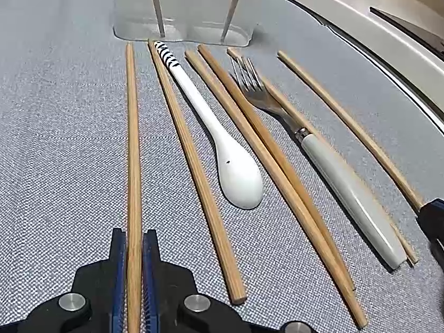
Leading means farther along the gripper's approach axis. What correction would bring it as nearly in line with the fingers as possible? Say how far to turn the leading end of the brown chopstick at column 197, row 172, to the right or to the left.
Turn it 7° to the right
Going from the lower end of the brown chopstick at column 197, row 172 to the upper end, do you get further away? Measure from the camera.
Yep
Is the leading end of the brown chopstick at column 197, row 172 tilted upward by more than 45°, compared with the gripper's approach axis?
Nope
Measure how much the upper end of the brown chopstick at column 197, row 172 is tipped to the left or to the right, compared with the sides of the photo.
19° to the left
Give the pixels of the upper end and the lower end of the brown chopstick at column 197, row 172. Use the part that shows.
column 148, row 41 and column 239, row 304
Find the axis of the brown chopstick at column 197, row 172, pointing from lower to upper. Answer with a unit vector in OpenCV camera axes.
x=-0.30, y=-0.69, z=0.66
